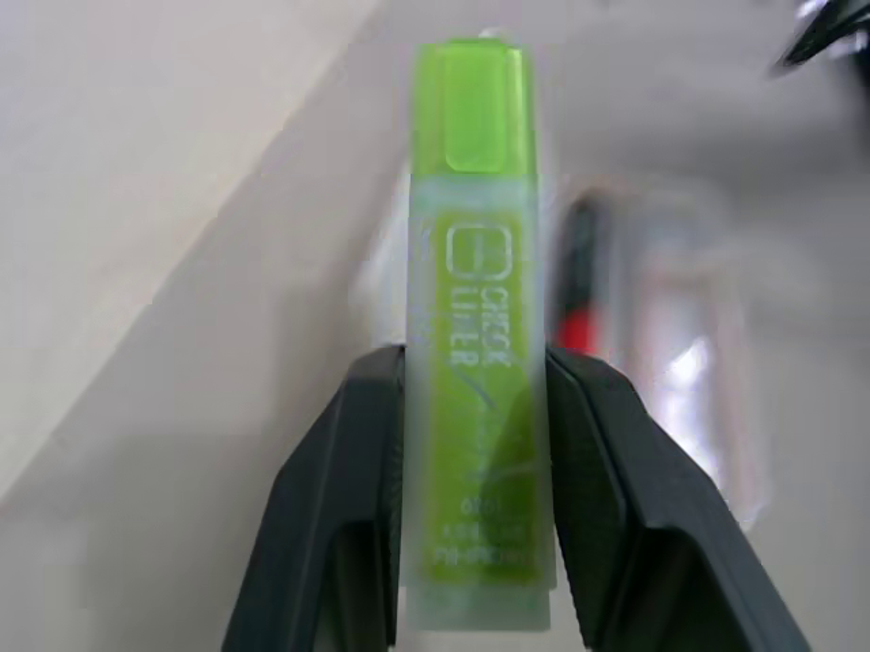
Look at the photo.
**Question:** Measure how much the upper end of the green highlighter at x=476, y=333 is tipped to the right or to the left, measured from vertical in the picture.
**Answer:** Left by 1°

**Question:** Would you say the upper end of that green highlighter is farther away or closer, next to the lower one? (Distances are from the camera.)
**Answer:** Farther away

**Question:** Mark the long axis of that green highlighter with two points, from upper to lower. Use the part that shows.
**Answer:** x=470, y=38 and x=480, y=632

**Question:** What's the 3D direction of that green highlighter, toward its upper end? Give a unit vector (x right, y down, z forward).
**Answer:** [0.00, -0.96, 0.27]

